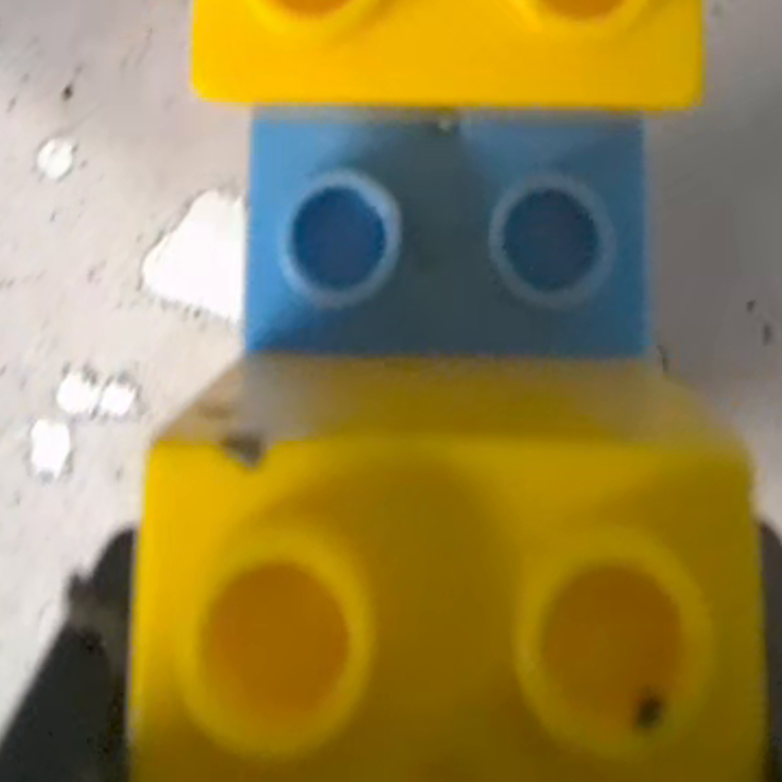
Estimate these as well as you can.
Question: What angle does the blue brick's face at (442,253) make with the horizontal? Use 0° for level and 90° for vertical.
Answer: 20 degrees

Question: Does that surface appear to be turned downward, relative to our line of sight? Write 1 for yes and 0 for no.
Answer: 1

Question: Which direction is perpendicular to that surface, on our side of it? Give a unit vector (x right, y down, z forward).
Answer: x=-0.02, y=0.28, z=-0.96

